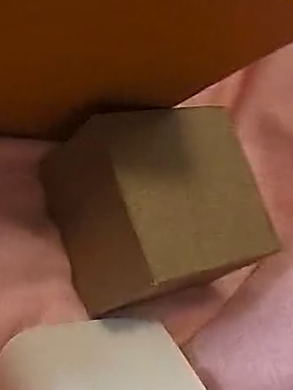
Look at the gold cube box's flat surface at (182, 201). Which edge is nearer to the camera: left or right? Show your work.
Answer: Normal (right, down, forward): x=0.54, y=-0.36, z=-0.76
Result: The left edge
